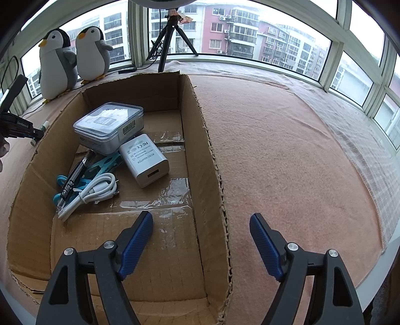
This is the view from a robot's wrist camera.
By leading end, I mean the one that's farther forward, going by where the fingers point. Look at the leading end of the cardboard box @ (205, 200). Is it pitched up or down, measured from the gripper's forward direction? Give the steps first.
Ends: upper (184, 74); lower (225, 324)
Axis, lower to upper (right, down, forward): (-0.13, -0.76, 0.64)
Fingers: (0.00, -0.19, 0.98)
Result: up
